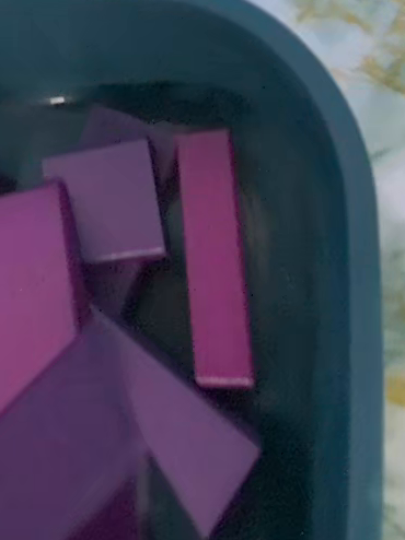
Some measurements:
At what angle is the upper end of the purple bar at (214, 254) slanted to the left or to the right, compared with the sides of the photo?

to the left by 5°

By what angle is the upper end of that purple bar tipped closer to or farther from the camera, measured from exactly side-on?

farther from the camera by 4°

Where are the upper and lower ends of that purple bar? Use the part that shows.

(202, 131) and (226, 387)

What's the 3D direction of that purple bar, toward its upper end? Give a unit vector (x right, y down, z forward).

(-0.06, -1.00, 0.06)

